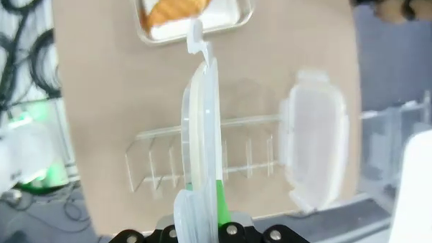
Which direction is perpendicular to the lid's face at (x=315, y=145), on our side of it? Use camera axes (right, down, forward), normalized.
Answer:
x=-0.97, y=0.09, z=-0.22
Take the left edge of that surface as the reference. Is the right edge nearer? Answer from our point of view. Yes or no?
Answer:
Yes
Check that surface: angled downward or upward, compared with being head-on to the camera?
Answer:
Down
